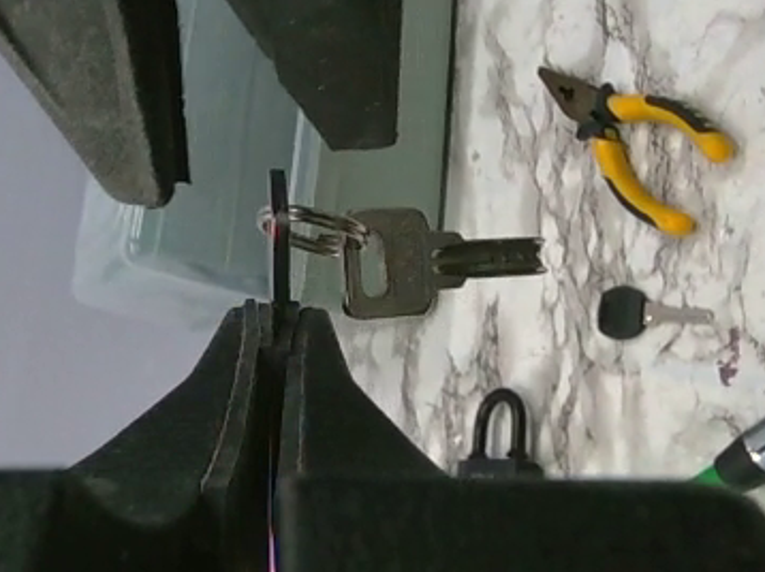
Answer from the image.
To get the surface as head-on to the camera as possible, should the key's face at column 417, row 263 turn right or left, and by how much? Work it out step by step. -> Normal (right, down, forward): (0.35, -0.05, -0.93)
Result: turn it 23 degrees left
